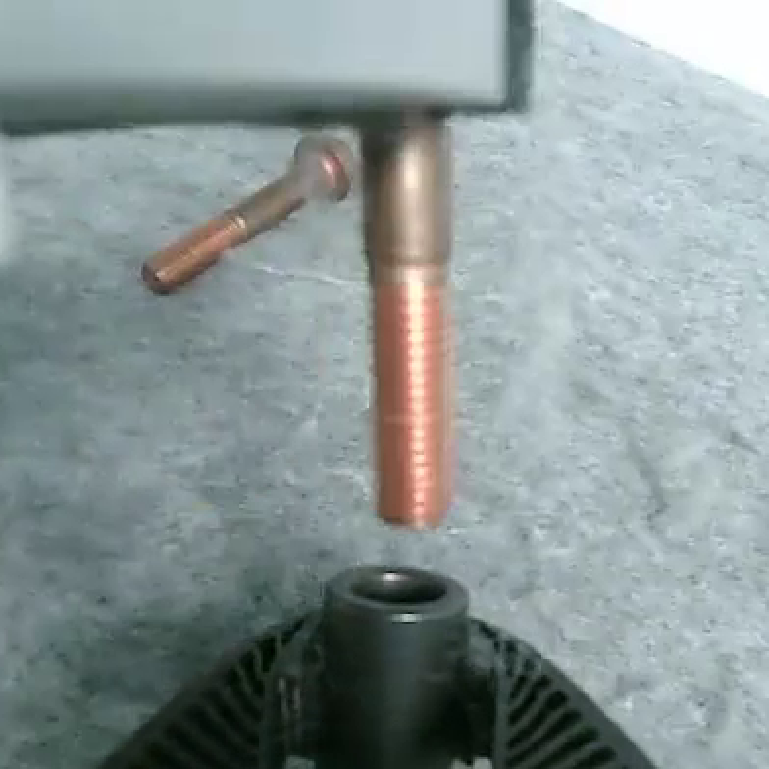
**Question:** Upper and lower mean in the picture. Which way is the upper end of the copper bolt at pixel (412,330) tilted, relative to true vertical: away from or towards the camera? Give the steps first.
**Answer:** Ends: upper (407,116); lower (416,526)
Axis, lower to upper (right, down, forward): (-0.03, -0.98, -0.20)
Up: (0.16, -0.70, -0.69)
Result: away

